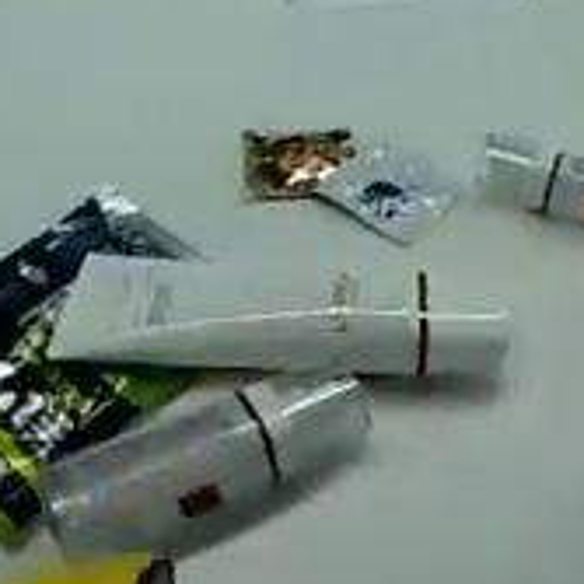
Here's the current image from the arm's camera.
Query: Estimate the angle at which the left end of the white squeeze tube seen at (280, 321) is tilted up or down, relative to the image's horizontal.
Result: 5° up.
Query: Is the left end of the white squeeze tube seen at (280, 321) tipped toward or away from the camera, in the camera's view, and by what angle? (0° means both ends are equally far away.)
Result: 12° away.
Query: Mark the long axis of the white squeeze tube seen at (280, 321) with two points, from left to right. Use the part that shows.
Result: (52, 299) and (511, 336)
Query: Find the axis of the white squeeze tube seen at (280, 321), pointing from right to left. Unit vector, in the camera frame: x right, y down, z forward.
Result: (-0.98, -0.07, 0.17)
